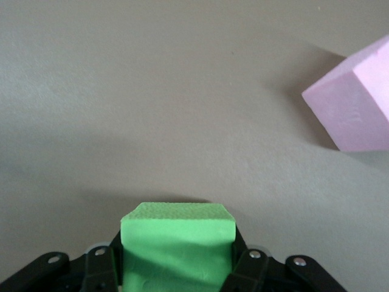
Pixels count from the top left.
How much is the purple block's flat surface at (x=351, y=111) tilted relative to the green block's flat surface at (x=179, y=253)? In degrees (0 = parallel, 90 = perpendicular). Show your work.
Normal (right, down, forward): (-0.79, 0.59, -0.18)
Other normal: (0.10, -0.06, -0.99)
Result: 86°
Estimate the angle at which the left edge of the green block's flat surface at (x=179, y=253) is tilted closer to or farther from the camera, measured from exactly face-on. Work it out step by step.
Normal (right, down, forward): (0.10, -0.06, -0.99)
Result: 3° closer to the camera
